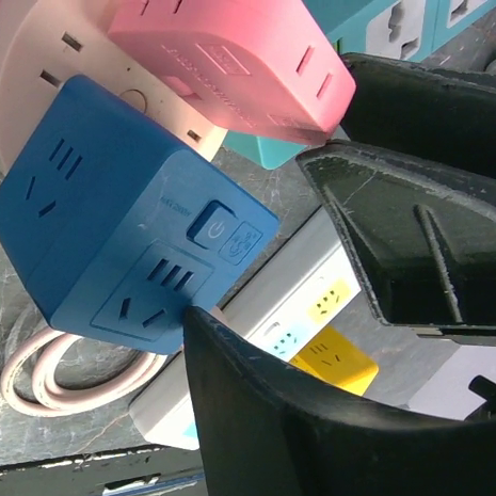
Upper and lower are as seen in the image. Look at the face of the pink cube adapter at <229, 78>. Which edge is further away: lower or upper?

the lower edge

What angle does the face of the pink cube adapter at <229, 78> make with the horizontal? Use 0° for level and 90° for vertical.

78°

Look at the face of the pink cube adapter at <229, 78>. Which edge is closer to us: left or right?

the right edge

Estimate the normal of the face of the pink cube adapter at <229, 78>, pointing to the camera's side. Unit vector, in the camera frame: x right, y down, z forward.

x=-0.48, y=0.87, z=-0.09

